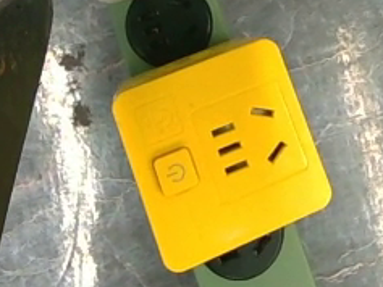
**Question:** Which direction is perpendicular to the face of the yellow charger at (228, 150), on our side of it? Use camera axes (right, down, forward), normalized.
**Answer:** x=0.09, y=0.15, z=-0.99

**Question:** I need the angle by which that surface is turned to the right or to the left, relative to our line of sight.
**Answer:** 8 degrees to the right.

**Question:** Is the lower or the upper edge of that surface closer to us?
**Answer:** The upper edge.

